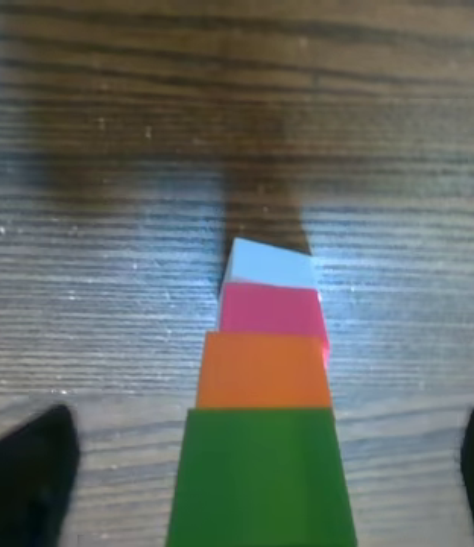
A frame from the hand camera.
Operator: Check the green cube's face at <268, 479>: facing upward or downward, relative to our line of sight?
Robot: upward
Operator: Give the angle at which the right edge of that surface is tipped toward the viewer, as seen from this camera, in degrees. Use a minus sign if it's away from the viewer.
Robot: 1
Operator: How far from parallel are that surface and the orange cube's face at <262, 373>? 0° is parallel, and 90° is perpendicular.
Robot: 2°
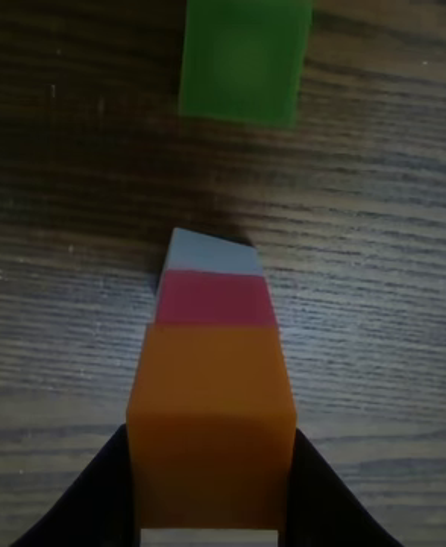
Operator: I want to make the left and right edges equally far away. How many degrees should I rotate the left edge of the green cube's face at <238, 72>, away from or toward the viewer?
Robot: turn it 3° toward the viewer
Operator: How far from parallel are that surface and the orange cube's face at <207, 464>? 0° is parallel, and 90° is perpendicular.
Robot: 9°
